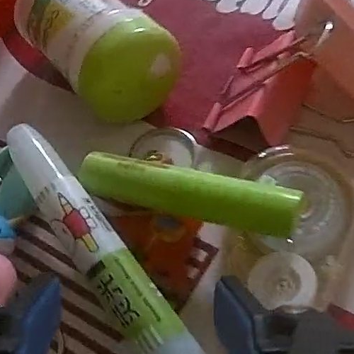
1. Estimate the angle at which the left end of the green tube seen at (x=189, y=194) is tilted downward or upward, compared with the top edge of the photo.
12° upward
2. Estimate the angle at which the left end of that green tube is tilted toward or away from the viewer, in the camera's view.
22° away from the viewer
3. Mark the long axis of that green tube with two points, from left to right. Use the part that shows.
(x=79, y=170) and (x=300, y=218)
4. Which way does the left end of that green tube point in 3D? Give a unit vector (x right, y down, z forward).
x=-0.91, y=-0.19, z=0.38
